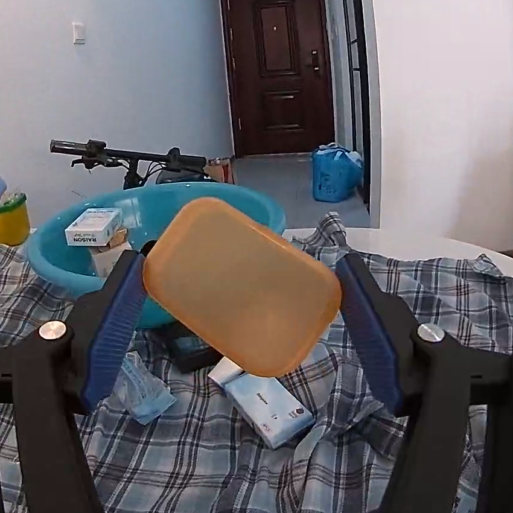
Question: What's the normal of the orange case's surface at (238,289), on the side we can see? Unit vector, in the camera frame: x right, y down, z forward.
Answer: [-0.17, -0.16, -0.97]

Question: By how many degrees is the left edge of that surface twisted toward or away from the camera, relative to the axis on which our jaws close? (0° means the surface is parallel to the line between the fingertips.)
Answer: 13° away

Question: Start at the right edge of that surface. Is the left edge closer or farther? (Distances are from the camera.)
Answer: Farther

